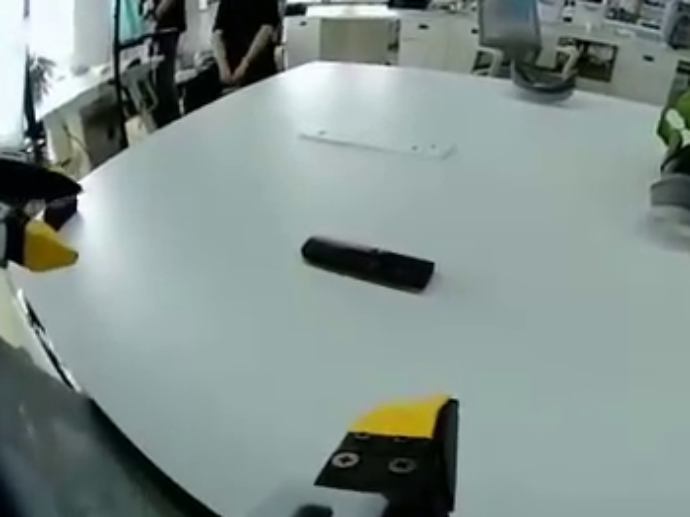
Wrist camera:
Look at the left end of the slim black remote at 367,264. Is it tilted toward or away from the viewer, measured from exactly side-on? Away
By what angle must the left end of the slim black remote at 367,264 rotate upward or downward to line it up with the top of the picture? Turn it 13 degrees down
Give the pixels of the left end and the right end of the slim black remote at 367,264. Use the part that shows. 302,247 and 432,279
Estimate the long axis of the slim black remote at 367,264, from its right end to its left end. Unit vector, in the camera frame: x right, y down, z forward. x=-0.85, y=-0.19, z=0.49
